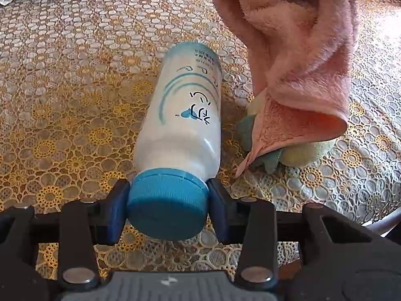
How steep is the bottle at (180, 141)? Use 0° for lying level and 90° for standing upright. 7 deg
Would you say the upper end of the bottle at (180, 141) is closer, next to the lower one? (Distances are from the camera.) no
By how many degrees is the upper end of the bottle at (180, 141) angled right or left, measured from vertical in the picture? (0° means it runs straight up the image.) right by 12 deg
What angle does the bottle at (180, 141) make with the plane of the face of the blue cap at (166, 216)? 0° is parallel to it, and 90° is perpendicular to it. 78 deg
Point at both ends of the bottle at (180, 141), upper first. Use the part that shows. (200, 43) and (159, 238)
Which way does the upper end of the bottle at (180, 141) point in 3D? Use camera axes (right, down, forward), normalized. (0.10, -0.72, 0.69)
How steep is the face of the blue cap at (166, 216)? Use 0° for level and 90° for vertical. 73 deg
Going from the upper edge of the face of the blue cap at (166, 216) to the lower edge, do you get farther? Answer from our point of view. yes
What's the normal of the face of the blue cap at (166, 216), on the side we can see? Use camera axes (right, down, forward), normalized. (0.00, 0.59, -0.81)
